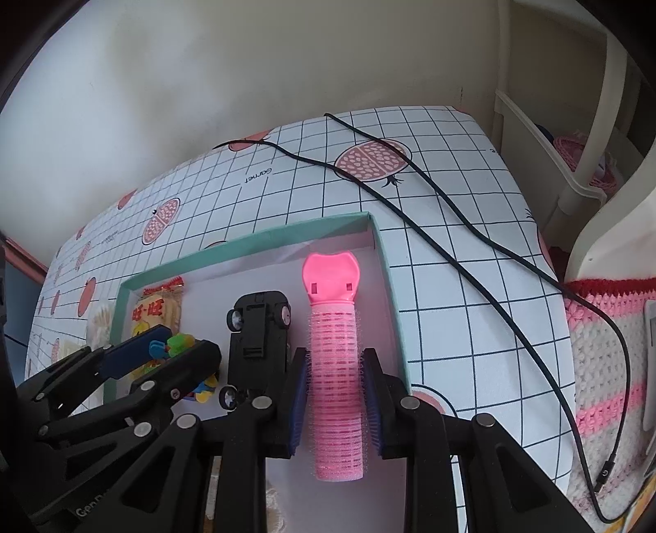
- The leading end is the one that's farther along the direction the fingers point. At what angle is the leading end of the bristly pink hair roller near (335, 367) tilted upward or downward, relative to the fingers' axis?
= Upward by 60 degrees
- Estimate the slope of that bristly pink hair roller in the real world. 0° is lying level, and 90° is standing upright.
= 10 degrees
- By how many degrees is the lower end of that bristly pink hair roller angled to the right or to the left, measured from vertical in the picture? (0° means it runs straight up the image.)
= To the right by 3 degrees
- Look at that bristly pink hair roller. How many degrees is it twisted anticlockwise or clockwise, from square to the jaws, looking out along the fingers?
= Anticlockwise by 4 degrees
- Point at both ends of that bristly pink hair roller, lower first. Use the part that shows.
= (341, 481) and (329, 252)
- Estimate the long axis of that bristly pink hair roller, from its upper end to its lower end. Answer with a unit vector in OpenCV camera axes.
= (0.05, 0.94, -0.34)
